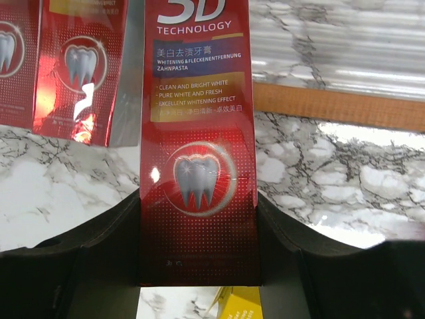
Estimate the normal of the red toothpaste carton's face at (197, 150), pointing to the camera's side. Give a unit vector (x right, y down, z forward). x=-0.08, y=-0.17, z=-0.98
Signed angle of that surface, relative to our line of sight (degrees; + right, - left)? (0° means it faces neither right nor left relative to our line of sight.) -8
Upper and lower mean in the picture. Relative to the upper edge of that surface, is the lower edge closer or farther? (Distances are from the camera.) closer
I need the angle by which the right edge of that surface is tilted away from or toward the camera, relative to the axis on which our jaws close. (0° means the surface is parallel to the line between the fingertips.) toward by 4 degrees
